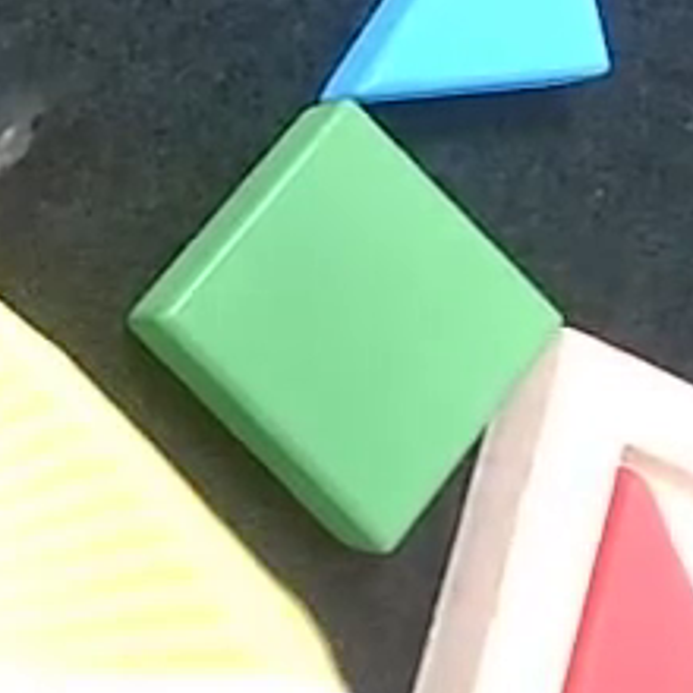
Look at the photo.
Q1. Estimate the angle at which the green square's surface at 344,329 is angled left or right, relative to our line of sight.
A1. 32 degrees right

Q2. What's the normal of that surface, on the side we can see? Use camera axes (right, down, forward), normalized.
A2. (0.54, -0.02, -0.84)

